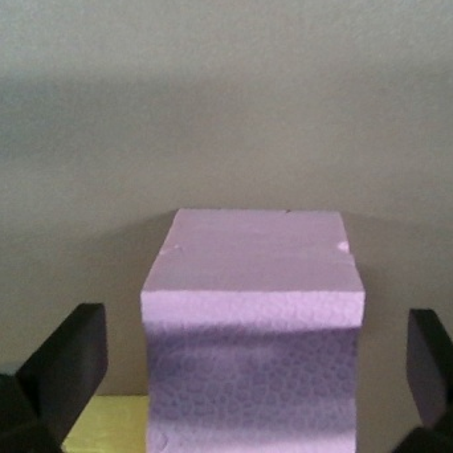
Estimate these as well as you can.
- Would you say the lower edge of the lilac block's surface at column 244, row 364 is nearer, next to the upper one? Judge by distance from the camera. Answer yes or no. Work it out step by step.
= Normal (right, down, forward): x=-0.08, y=0.34, z=-0.94
Result: No.
